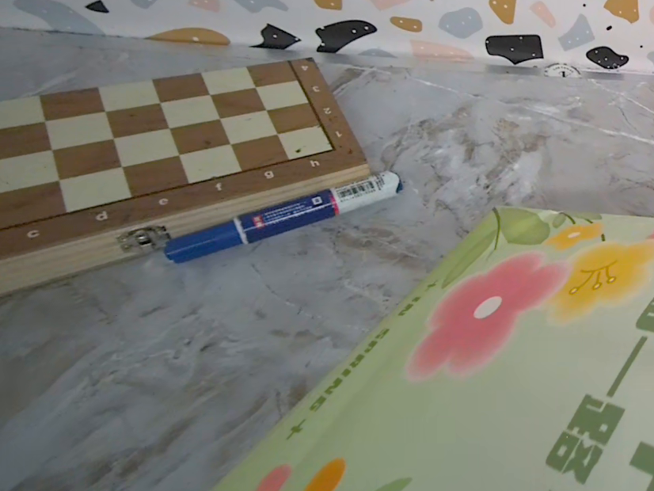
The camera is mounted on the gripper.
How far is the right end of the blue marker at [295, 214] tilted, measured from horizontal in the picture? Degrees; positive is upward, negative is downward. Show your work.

Ends: right [400, 181]; left [166, 254]
Result: 17

